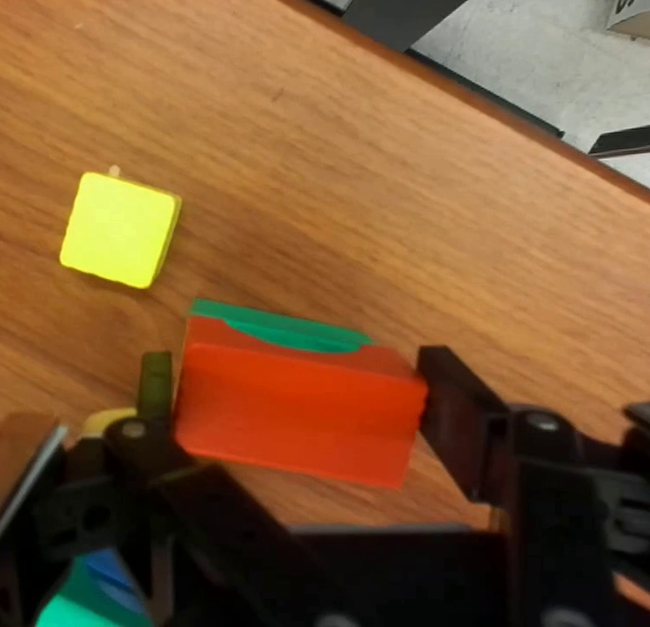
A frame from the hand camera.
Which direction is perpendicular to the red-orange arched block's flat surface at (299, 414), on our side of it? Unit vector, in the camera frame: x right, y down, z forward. [0.15, 0.18, -0.97]
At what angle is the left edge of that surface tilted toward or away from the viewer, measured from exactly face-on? 6° toward the viewer
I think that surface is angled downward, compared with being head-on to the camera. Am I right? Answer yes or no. Yes
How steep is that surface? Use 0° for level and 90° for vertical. 2°
